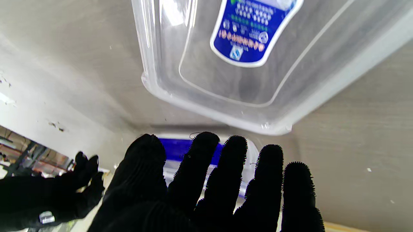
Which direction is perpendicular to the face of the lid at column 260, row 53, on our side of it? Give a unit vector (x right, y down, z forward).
(-0.27, 0.81, -0.51)
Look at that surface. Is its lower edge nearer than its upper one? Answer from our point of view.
No
